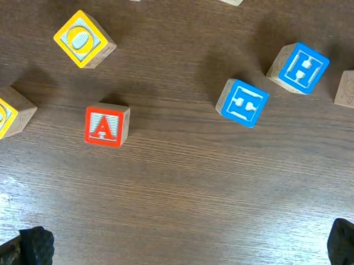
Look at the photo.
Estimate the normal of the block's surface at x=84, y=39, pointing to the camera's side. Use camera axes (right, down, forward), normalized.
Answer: x=-0.01, y=0.22, z=-0.98
